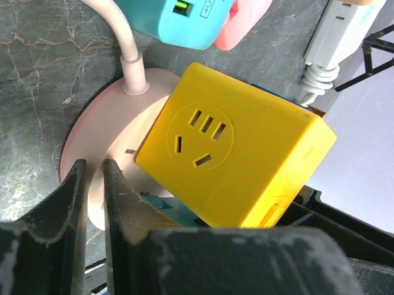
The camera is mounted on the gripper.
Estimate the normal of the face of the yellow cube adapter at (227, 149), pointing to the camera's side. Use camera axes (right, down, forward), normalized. [-0.40, -0.09, -0.91]
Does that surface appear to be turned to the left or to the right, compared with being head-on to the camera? left
